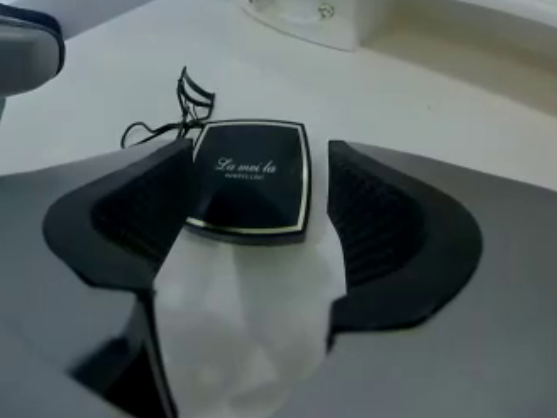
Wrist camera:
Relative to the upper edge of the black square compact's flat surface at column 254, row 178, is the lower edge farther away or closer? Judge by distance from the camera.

closer

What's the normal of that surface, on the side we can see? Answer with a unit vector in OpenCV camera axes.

(-0.06, -0.31, -0.95)

